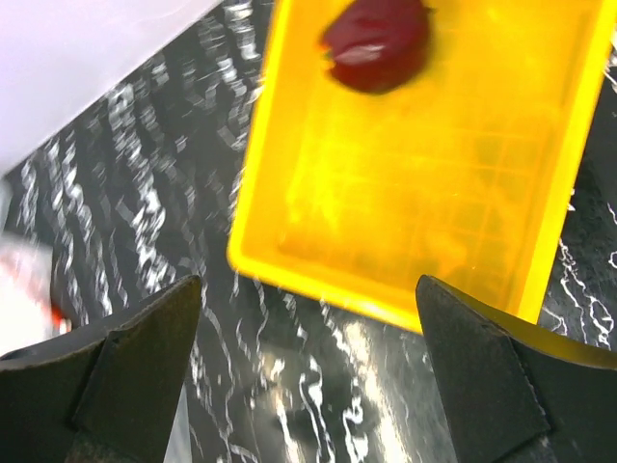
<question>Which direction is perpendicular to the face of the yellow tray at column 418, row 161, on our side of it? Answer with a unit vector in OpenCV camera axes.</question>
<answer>[-0.45, -0.02, -0.89]</answer>
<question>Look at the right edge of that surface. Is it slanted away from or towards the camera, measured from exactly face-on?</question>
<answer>towards</answer>
